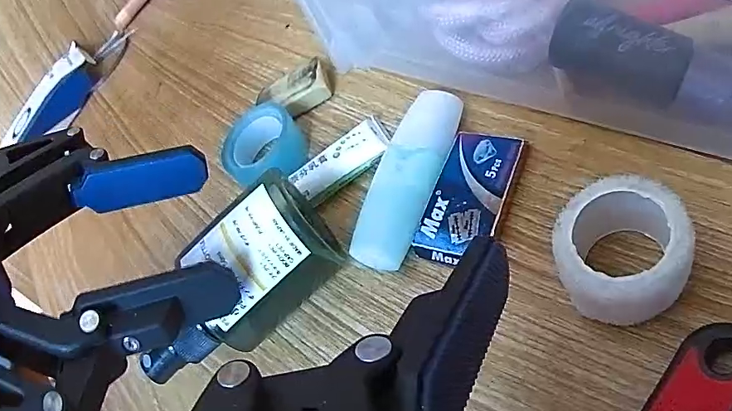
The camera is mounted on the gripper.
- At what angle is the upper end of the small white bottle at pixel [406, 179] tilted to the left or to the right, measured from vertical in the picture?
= 23 degrees right
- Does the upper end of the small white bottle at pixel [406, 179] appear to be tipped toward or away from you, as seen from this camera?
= away
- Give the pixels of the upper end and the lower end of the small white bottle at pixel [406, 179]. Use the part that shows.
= [446, 91] and [372, 269]
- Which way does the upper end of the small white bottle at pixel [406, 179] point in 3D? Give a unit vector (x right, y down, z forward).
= (0.40, -0.88, 0.27)
